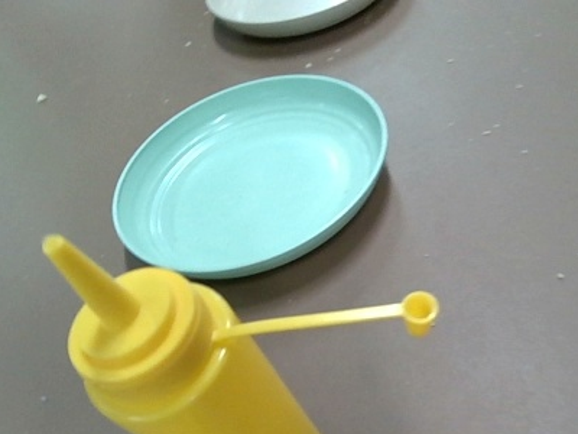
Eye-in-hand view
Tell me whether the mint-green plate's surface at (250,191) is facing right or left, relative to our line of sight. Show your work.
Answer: Normal (right, down, forward): [-0.30, -0.70, -0.65]
Result: left
